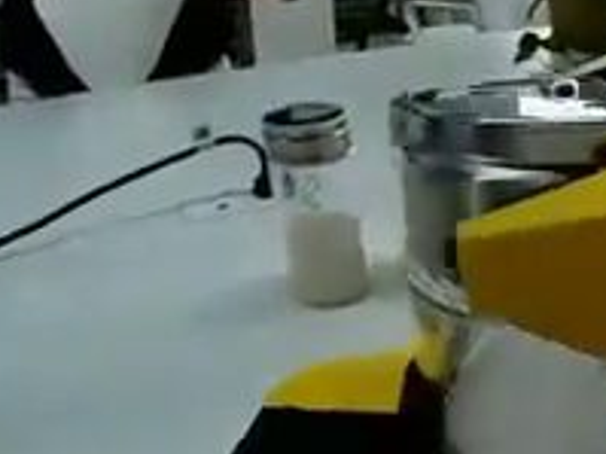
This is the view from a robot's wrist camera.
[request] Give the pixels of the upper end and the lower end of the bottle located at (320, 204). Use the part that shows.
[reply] (308, 103) and (336, 305)
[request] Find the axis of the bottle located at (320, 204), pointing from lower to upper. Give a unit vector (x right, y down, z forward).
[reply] x=-0.13, y=-0.90, z=-0.41
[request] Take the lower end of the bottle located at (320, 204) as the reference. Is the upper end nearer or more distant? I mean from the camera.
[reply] nearer
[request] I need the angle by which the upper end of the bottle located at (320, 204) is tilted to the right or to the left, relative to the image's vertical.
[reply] 8 deg to the left
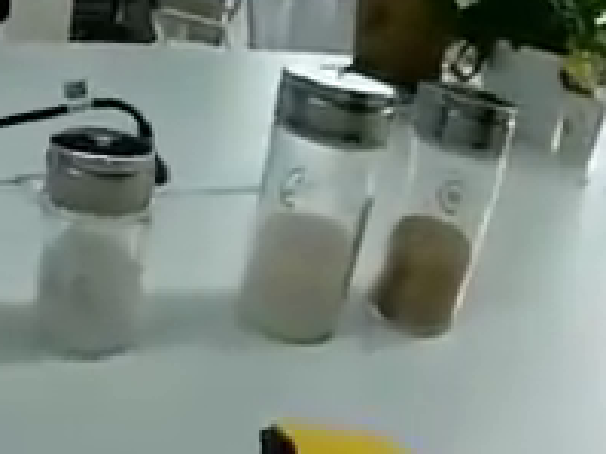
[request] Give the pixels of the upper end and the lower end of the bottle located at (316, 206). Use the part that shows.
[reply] (346, 71) and (278, 339)
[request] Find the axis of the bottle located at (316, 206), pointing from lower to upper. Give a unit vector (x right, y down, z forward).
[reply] x=0.23, y=-0.90, z=-0.36
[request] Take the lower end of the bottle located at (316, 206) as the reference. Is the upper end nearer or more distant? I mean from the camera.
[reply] nearer
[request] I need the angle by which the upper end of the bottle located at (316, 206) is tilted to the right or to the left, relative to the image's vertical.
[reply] 14 deg to the right
